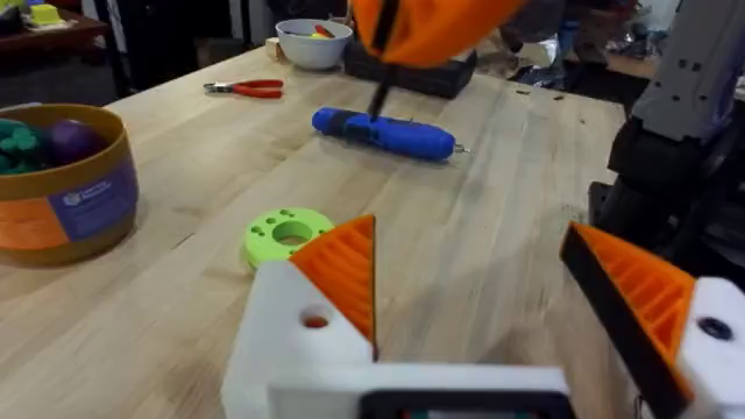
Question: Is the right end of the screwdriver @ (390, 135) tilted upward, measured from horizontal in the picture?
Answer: nope

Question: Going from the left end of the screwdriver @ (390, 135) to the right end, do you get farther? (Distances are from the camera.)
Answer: nope

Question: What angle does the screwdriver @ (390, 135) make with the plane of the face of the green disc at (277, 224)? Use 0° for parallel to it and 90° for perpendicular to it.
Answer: 1 deg

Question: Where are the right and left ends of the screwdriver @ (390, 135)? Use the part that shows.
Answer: (469, 153) and (312, 117)

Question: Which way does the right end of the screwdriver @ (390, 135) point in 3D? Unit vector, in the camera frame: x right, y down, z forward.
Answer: [0.93, 0.26, -0.25]

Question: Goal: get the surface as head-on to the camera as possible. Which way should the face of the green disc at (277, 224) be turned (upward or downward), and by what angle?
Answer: turn it down by 52 deg

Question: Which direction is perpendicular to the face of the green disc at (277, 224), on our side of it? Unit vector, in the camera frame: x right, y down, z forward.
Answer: [0.08, -0.81, -0.58]

